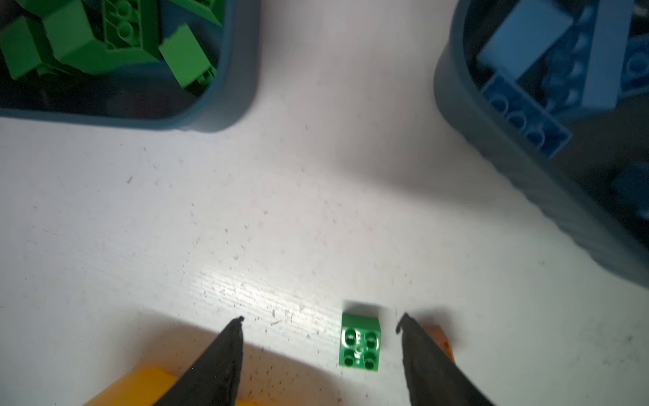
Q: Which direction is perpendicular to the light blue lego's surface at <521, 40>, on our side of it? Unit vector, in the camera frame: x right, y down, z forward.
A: (-0.49, 0.64, -0.59)
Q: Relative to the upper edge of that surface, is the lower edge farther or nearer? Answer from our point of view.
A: farther
